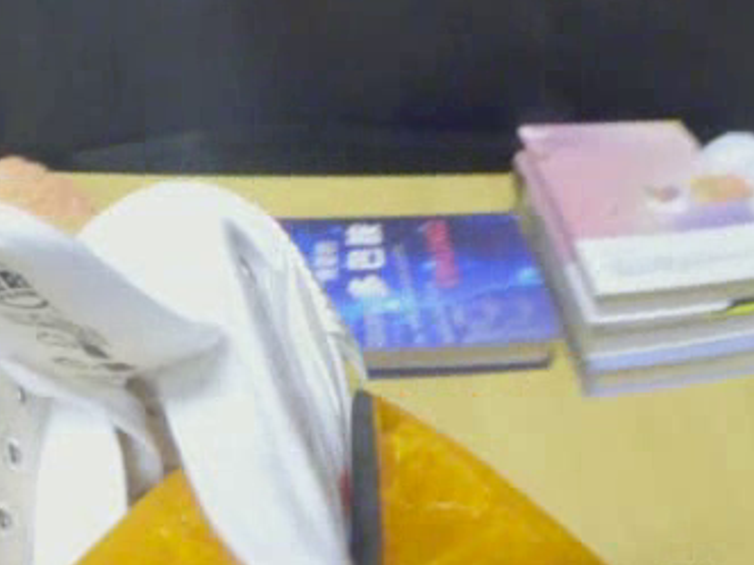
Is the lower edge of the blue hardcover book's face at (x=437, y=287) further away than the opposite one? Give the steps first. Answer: Normal (right, down, forward): [0.04, -0.73, -0.68]
Result: no
